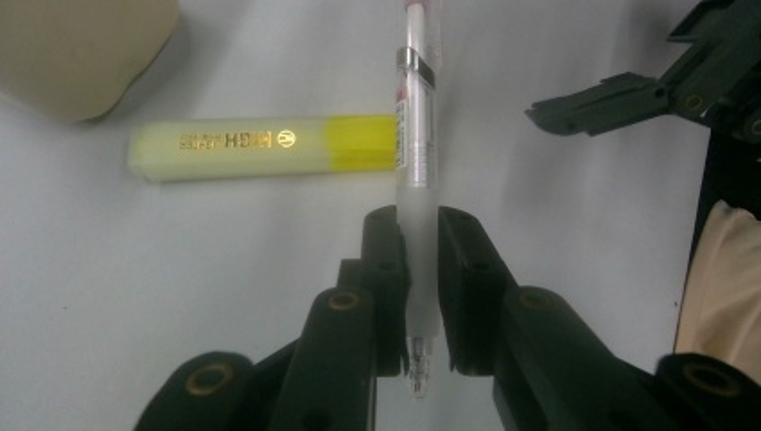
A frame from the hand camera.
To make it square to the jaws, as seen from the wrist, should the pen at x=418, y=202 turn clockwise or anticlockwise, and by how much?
turn it 2 degrees clockwise
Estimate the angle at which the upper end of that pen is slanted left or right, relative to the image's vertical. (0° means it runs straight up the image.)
2 degrees left
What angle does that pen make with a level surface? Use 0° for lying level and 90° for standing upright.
14 degrees
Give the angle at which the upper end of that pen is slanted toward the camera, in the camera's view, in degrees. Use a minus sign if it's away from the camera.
-3
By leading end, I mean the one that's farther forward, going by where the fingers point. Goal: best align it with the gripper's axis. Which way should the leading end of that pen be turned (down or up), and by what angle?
turn it 72 degrees down
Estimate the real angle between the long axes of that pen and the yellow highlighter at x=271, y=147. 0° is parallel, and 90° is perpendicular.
90 degrees
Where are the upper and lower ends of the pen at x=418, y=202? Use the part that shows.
x=410, y=0 and x=425, y=397
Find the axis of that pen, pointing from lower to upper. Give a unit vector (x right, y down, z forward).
[-0.03, -1.00, 0.02]
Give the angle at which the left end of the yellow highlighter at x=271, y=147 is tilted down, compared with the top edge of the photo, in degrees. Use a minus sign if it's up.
1
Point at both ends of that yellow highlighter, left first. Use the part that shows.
x=126, y=150 and x=394, y=145
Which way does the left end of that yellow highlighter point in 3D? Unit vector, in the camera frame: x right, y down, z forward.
[-0.99, 0.04, -0.12]
